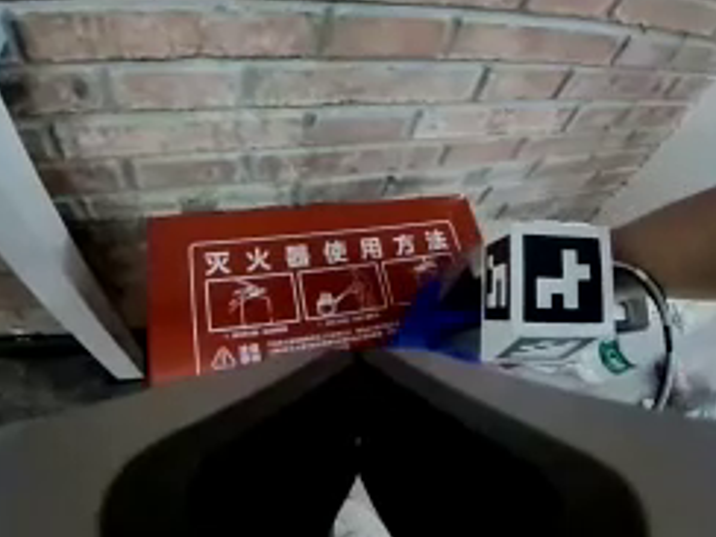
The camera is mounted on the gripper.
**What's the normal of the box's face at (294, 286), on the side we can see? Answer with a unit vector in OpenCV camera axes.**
[0.26, -0.34, -0.90]

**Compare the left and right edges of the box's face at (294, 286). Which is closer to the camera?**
Left

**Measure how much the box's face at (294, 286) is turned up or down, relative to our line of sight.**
18 degrees up

